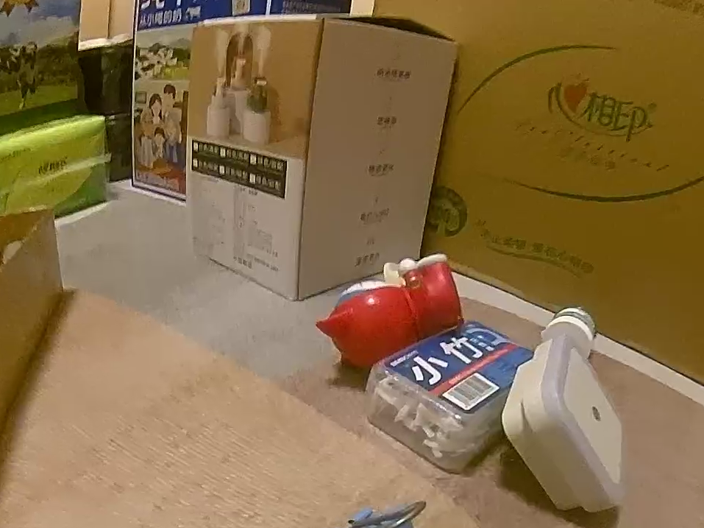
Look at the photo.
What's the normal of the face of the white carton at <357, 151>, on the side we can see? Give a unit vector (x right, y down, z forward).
x=0.72, y=0.32, z=-0.62
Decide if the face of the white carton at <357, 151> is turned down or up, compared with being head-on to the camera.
down
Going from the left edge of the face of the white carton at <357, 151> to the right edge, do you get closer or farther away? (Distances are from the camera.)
farther away
